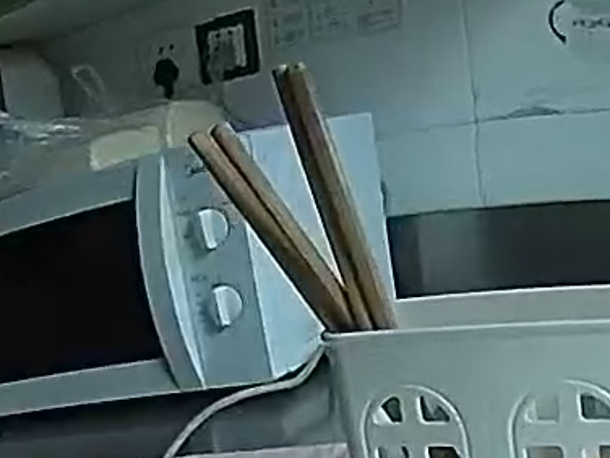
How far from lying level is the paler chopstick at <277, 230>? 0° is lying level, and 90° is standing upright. 63°.
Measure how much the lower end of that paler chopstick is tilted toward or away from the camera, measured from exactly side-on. Toward the camera by 6°.
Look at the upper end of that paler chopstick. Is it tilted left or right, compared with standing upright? Left.
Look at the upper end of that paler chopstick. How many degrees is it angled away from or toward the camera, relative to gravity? Away from the camera by 12°.
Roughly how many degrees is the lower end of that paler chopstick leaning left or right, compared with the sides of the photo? Right by 36°.
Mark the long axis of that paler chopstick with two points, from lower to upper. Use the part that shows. <352, 334> and <202, 127>
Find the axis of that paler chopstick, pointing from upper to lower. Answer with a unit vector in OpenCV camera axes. x=0.58, y=0.81, z=-0.09
